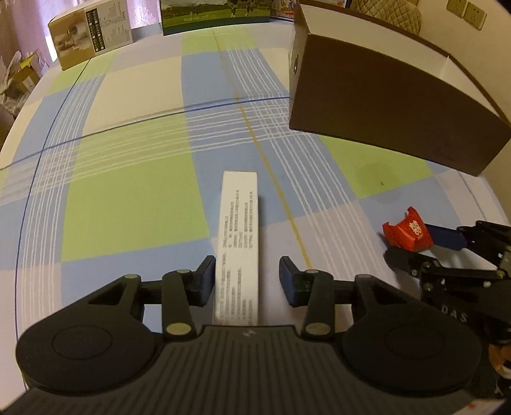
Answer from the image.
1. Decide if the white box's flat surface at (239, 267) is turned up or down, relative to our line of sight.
Up
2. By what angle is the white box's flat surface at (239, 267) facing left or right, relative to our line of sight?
Right by 5°
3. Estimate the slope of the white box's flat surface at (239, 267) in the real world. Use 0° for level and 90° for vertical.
3°
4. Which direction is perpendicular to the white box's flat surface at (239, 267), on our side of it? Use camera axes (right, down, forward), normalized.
(0.14, -0.47, -0.87)
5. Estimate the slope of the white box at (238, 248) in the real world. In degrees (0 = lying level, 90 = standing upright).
0°
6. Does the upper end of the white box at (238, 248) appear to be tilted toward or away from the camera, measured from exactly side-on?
Away from the camera
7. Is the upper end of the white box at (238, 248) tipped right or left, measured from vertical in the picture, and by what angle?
Right by 2°
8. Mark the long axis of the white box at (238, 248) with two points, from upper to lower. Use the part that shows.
(241, 171) and (235, 325)
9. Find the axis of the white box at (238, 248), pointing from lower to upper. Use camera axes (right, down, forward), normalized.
(0.01, -0.87, 0.48)
